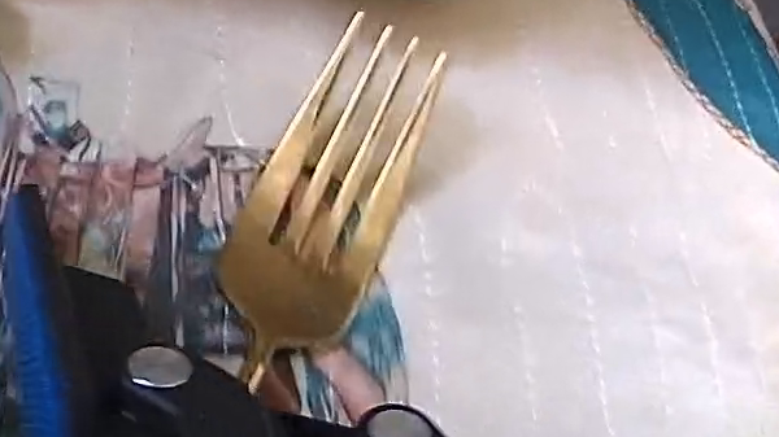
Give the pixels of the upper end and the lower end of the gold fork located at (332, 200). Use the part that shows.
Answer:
(404, 31) and (245, 362)
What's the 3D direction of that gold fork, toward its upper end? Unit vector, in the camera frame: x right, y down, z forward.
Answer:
(0.33, -0.78, 0.53)
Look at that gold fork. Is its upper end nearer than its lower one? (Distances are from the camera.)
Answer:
Nope
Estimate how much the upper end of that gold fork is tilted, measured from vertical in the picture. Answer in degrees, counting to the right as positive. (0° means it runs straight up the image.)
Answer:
26
